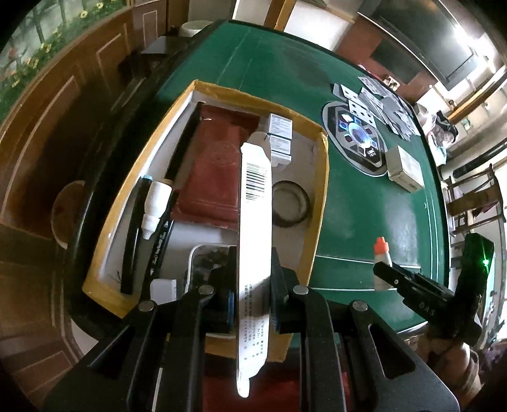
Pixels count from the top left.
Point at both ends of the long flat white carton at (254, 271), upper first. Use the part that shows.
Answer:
(257, 142) and (249, 397)
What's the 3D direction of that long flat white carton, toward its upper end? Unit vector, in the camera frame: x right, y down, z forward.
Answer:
(0.03, -0.99, 0.17)
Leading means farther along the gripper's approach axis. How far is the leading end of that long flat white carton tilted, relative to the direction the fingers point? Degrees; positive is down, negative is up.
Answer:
-65
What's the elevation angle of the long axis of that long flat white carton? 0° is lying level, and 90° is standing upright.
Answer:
8 degrees
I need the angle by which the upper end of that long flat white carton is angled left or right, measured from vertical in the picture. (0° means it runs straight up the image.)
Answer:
Right by 2 degrees
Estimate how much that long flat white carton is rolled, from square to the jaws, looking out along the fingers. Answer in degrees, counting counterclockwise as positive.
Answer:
-1
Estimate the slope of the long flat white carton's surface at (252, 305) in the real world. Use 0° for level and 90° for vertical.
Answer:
25 degrees
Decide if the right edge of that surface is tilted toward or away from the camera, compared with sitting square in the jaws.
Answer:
Away
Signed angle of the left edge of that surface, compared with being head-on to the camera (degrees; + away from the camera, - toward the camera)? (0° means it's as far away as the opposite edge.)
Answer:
-39
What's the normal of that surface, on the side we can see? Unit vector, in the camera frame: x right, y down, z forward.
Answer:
(0.60, -0.10, -0.79)
